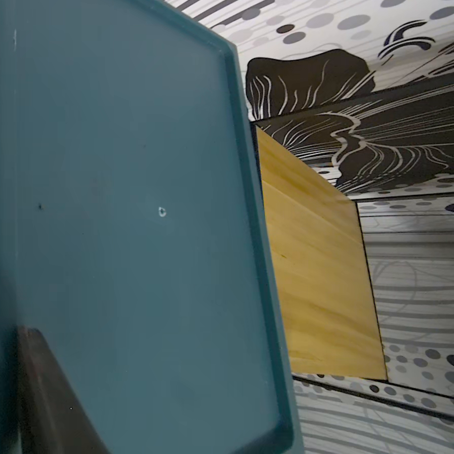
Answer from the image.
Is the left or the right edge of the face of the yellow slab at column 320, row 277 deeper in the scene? the right edge
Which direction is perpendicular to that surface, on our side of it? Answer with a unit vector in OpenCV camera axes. x=0.92, y=-0.10, z=-0.38
